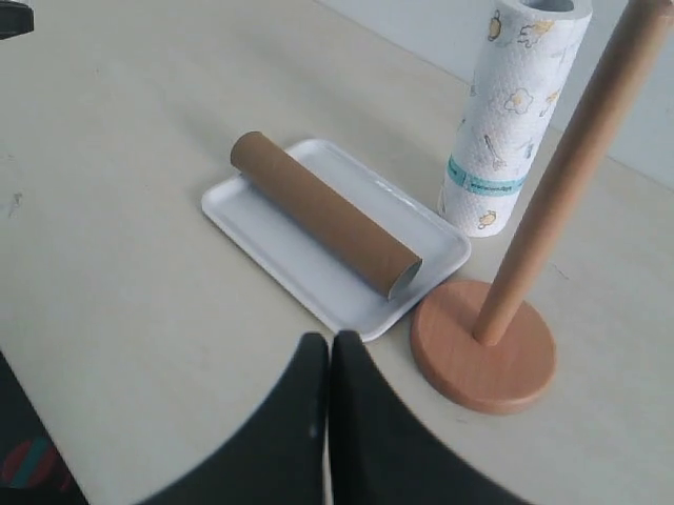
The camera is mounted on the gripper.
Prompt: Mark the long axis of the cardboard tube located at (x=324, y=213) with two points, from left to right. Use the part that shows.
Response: (x=238, y=140) and (x=408, y=284)

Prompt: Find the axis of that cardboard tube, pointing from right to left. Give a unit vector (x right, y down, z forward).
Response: x=-0.69, y=-0.61, z=0.40

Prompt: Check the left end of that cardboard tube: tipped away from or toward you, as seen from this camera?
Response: away from me

